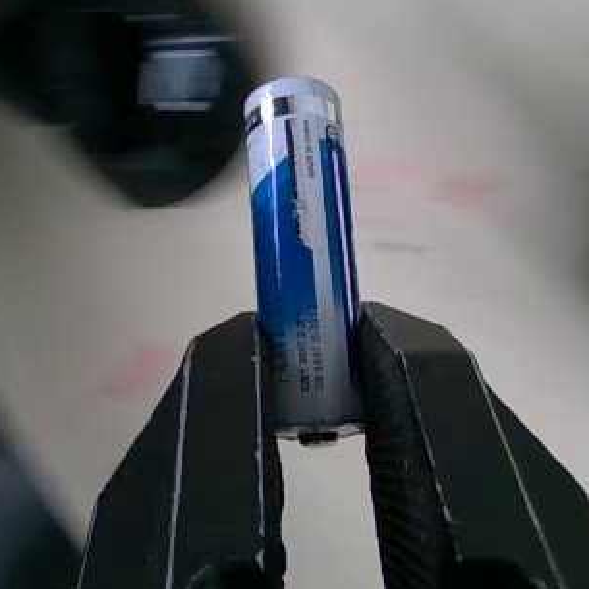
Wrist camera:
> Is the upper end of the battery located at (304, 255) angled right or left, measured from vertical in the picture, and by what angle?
Left by 7°.
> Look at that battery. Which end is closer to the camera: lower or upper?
The lower end.
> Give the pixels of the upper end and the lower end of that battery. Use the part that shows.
(284, 78) and (324, 431)
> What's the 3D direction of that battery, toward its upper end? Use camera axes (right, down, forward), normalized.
x=-0.10, y=-0.94, z=0.34
